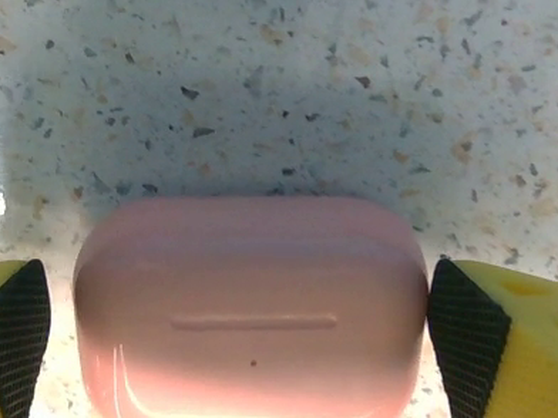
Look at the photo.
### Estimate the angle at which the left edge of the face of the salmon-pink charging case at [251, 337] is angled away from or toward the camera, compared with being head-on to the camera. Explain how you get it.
Normal (right, down, forward): x=0.10, y=0.38, z=-0.92
Result: 4 deg toward.

